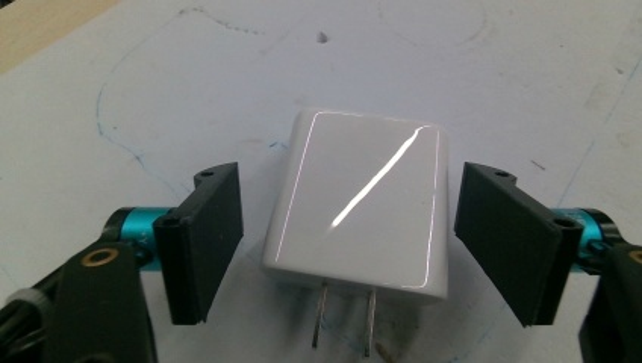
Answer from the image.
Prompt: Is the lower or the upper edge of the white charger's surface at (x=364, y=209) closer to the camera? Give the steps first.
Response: Normal (right, down, forward): x=-0.02, y=-0.42, z=-0.91
Result: The lower edge

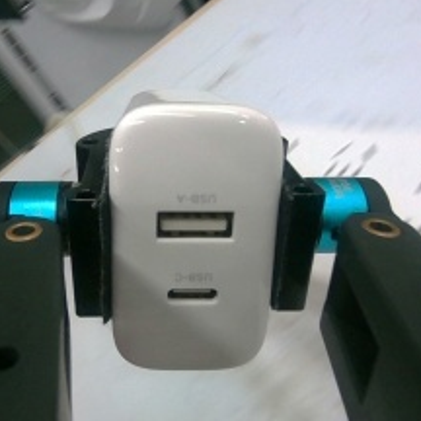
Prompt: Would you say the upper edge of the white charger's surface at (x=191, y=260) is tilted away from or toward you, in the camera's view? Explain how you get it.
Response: Normal (right, down, forward): x=0.12, y=0.30, z=-0.94
Result: Toward me

